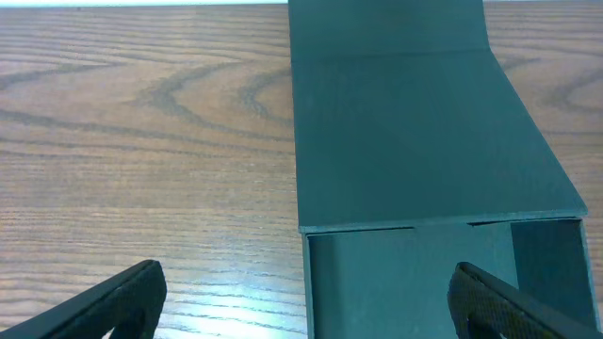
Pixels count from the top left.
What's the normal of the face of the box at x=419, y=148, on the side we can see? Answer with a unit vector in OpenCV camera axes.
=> x=-0.05, y=-0.54, z=-0.84
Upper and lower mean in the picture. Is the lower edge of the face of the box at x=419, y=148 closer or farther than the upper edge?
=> Closer.
